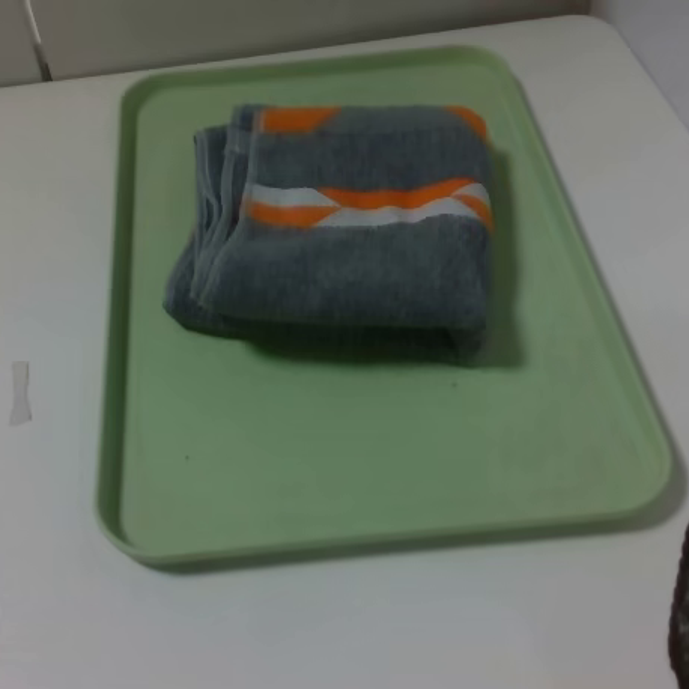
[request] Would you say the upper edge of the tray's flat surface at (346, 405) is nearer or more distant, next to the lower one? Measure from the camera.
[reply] More distant
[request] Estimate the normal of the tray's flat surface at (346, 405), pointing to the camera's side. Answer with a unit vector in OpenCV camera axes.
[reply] (0.01, -0.65, -0.76)
